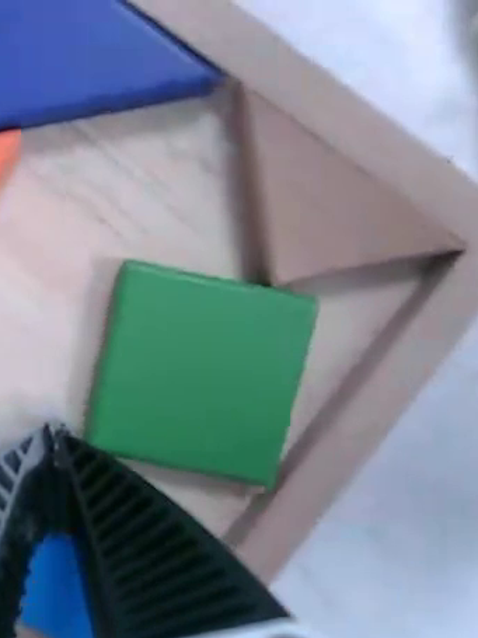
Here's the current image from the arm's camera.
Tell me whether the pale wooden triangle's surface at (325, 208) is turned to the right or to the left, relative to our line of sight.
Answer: right
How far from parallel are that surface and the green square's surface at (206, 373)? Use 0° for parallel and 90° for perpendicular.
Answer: 1°
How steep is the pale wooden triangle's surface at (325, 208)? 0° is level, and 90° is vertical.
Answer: 1°
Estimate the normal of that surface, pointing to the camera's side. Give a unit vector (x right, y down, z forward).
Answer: [0.23, 0.08, -0.97]
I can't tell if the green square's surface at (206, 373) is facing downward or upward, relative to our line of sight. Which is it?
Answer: down
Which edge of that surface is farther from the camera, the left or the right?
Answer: right
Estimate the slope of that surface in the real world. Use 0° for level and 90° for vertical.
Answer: 0°
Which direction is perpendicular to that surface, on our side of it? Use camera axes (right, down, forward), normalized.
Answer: [0.24, 0.09, -0.97]
